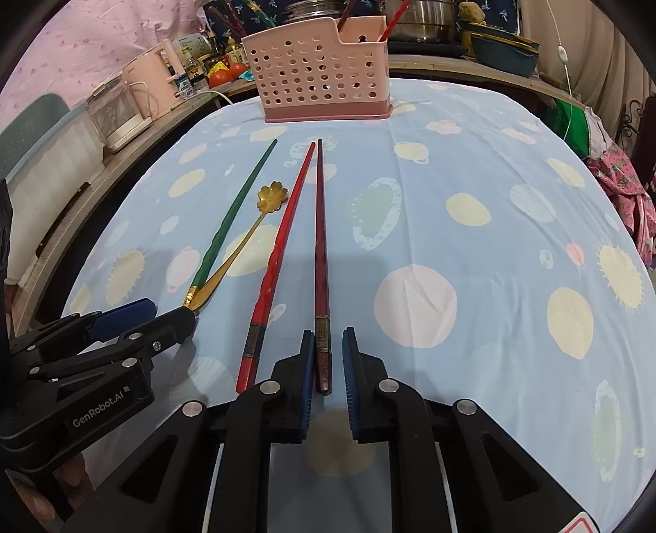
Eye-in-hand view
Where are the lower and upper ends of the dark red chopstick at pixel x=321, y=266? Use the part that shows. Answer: x=324, y=395 and x=319, y=138
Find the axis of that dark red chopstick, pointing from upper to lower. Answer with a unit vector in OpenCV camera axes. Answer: x=0.03, y=0.80, z=-0.60
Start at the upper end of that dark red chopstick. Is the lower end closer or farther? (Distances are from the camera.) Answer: Closer
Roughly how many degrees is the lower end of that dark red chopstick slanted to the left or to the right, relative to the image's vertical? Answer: 1° to the right
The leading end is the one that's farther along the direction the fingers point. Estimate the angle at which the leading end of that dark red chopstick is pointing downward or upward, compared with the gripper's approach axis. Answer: 41° upward
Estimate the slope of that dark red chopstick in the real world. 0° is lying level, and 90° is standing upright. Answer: 0°
